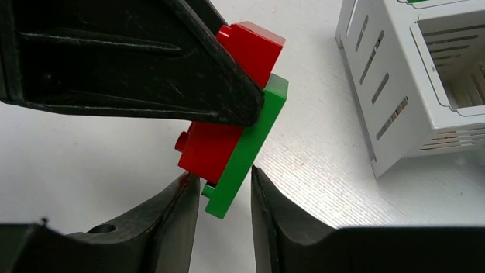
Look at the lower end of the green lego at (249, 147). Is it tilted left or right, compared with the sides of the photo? left
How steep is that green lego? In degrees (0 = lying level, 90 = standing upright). 37°
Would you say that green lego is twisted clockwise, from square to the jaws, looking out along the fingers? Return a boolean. true
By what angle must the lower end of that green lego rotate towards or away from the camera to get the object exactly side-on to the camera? turn it towards the camera by 25°
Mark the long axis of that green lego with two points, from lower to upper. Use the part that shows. (211, 213) and (287, 81)
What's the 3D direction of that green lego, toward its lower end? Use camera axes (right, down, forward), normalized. [-0.45, 0.81, 0.38]
